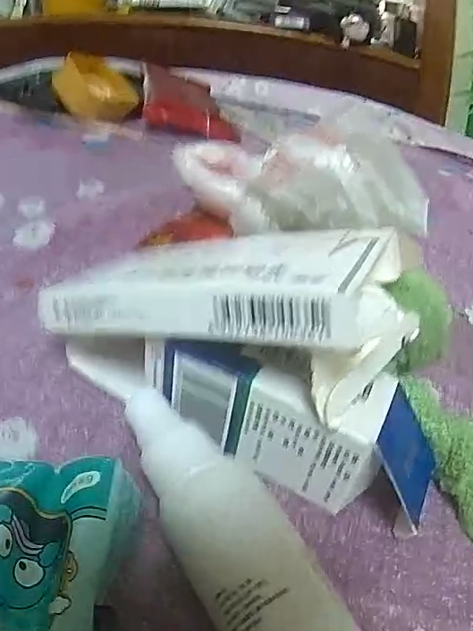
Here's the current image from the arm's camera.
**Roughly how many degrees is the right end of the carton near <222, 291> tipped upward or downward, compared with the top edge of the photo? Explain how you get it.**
Ends: right <405, 289>; left <37, 308>
Result: 3° up.

